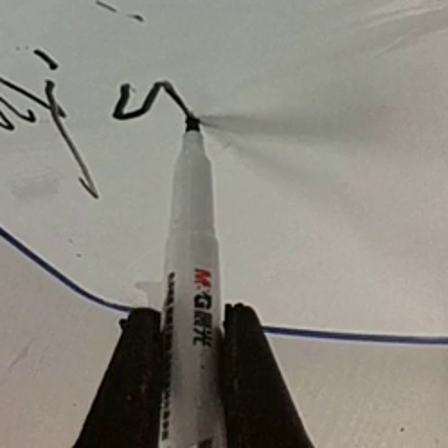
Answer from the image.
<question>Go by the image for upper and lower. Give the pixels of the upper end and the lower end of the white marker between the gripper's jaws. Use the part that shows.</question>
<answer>[195, 119] and [189, 447]</answer>
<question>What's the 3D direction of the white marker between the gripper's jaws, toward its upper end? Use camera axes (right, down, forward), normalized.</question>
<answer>(-0.03, -0.67, 0.74)</answer>
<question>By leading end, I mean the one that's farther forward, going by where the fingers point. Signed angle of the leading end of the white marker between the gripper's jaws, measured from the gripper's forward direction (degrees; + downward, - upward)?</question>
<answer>3</answer>
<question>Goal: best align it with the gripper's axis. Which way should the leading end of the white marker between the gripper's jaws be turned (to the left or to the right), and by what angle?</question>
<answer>Turn it left by 1°</answer>
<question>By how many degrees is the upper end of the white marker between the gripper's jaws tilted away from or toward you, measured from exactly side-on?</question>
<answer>Away by 46°</answer>
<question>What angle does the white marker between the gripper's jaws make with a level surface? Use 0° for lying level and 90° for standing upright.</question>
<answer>26°</answer>
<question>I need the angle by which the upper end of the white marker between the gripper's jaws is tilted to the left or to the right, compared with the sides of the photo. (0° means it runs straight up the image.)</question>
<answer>Right by 1°</answer>
